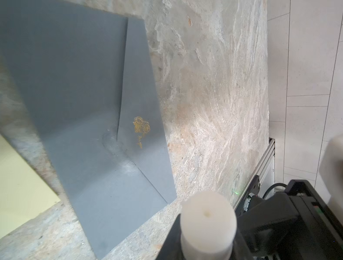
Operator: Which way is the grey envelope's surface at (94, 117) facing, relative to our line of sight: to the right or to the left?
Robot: right
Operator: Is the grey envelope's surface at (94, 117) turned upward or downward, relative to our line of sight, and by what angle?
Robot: down by 2°
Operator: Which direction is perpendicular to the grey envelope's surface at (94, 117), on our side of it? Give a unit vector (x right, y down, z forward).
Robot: [0.61, 0.09, -0.79]
